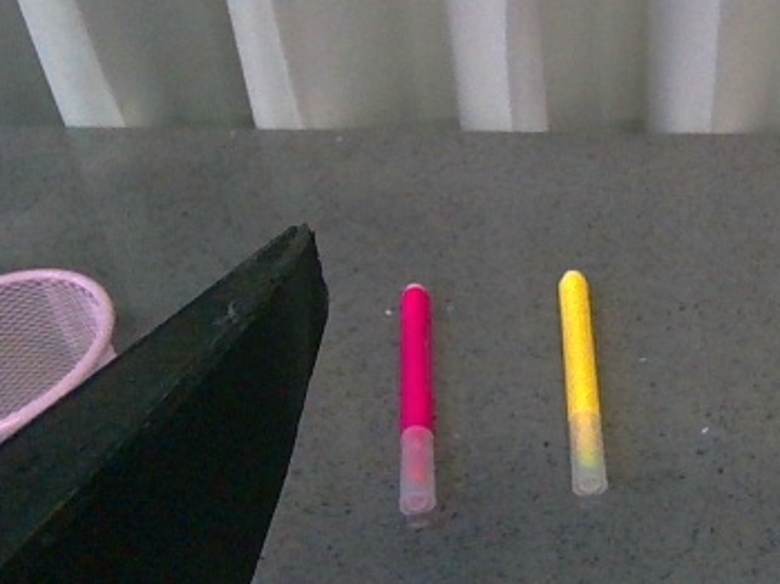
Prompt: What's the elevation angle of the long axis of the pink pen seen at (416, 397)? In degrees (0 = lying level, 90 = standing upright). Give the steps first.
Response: Ends: upper (413, 285); lower (419, 519)
Axis, lower to upper (right, down, forward): (-0.01, -0.69, 0.72)
Up: (-0.14, -0.74, -0.66)
Result: 2°

